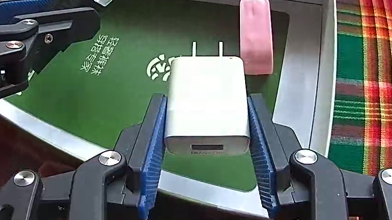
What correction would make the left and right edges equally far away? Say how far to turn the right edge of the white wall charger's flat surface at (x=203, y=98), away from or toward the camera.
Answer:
Turn it 1° away from the camera.
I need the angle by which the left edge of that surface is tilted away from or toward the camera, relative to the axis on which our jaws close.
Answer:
1° away from the camera.
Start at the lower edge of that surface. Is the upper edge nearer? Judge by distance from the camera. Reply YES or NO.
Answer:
NO
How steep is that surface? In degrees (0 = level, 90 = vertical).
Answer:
7°.
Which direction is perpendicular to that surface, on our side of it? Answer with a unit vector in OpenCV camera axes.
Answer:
(-0.04, -0.46, -0.89)
